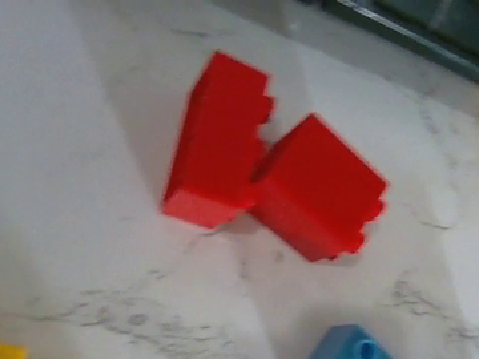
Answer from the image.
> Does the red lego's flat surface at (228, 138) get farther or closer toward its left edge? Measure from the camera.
closer
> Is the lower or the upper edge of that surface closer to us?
the lower edge
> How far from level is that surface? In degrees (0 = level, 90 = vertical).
3 degrees
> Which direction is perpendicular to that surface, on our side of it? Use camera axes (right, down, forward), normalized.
[0.29, -0.29, -0.91]
